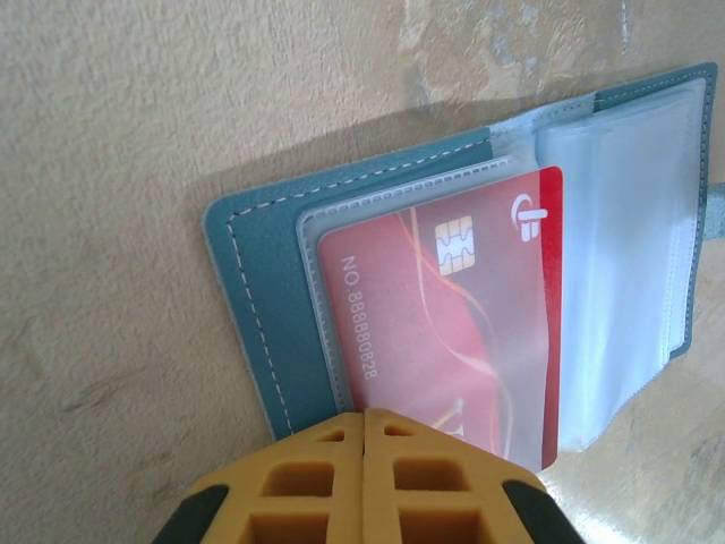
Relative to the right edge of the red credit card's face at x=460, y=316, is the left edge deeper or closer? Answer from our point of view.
closer
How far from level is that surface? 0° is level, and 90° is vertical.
10°
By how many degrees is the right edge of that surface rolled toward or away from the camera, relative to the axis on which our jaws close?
22° away
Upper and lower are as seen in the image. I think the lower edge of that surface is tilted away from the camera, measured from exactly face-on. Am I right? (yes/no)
yes
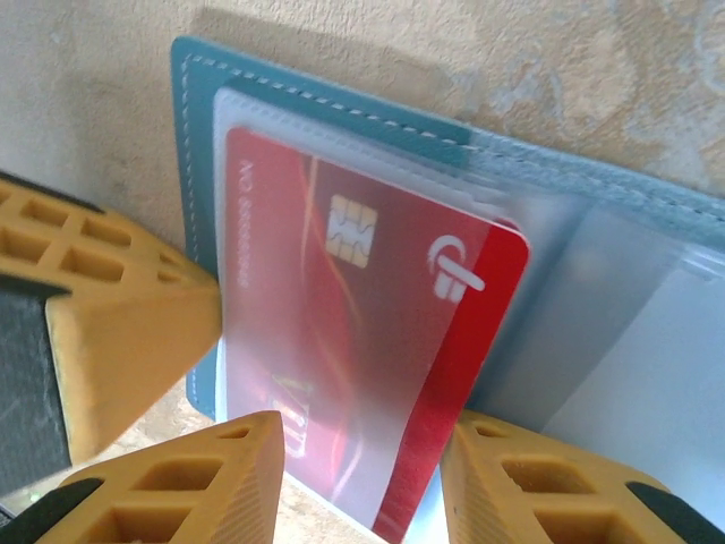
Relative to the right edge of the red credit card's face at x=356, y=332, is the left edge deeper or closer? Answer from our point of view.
deeper
